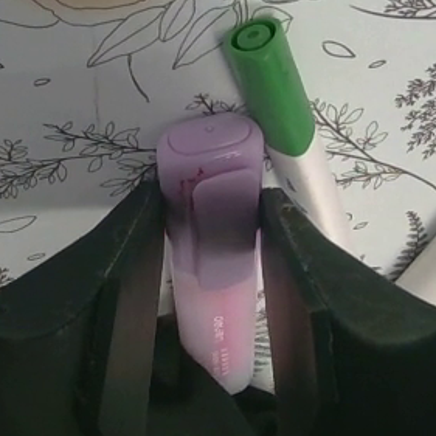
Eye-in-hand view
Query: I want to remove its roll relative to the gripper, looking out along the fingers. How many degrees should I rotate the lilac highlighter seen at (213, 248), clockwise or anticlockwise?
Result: Turn it 2 degrees clockwise.
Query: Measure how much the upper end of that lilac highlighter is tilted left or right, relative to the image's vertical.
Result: 3 degrees left.
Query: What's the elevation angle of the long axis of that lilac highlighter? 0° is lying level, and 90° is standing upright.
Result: 2 degrees.
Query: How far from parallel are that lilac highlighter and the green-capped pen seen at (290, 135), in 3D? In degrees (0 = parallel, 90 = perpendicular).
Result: 19 degrees.
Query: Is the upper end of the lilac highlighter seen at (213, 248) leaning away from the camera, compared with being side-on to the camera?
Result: No.
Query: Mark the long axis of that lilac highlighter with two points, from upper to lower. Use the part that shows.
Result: (206, 114) and (220, 393)
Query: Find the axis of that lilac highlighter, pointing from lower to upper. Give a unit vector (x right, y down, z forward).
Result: x=-0.03, y=-0.66, z=-0.75
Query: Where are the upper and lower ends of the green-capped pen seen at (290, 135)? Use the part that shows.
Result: (245, 23) and (336, 249)
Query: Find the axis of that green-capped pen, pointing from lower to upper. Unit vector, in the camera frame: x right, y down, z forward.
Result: x=-0.34, y=-0.56, z=-0.76
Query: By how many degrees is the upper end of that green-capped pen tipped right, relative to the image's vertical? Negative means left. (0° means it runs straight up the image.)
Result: -22
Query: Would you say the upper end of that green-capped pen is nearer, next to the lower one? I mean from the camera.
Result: Yes.
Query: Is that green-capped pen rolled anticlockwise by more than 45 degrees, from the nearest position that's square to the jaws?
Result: No.
